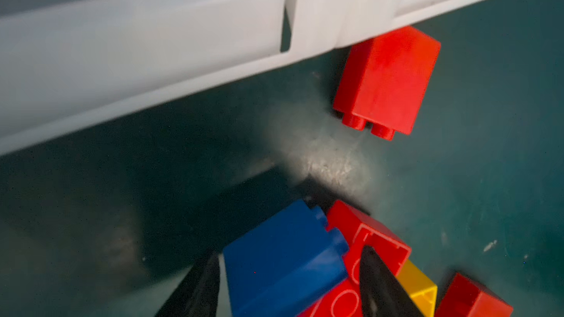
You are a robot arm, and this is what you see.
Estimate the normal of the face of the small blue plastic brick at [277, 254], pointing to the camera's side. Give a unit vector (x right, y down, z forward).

(-0.39, -0.72, -0.57)

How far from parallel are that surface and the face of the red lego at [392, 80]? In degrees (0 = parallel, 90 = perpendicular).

83 degrees

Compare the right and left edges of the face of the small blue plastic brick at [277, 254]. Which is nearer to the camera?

right

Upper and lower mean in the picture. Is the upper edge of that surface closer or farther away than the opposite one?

farther away

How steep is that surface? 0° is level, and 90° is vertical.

83 degrees

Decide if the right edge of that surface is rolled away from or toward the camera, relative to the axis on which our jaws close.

toward

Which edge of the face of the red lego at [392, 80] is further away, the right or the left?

right

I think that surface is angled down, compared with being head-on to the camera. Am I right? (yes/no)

yes

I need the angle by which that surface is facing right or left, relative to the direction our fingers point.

17 degrees right

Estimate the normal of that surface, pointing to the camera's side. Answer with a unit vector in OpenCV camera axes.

(0.27, 0.38, -0.89)

